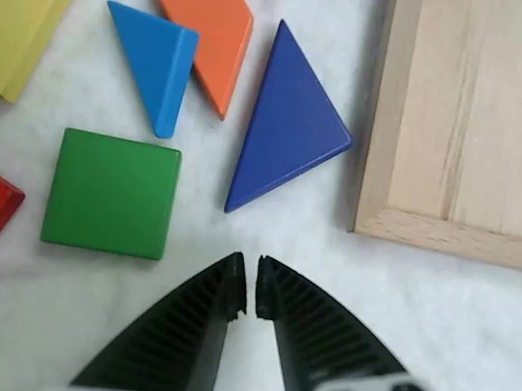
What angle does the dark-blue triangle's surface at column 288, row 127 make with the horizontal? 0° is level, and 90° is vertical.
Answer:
2 deg
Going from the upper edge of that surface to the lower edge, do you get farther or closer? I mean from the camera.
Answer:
closer
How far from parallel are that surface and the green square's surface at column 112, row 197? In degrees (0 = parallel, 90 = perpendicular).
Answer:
3 deg
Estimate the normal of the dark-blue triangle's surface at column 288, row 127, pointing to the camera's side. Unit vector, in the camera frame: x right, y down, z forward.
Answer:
(0.05, -0.14, -0.99)
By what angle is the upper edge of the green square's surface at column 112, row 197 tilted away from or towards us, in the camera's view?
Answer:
away by 6 deg
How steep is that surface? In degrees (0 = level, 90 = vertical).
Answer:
0 deg
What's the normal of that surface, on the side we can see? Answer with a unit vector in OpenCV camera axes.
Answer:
(0.08, -0.11, -0.99)
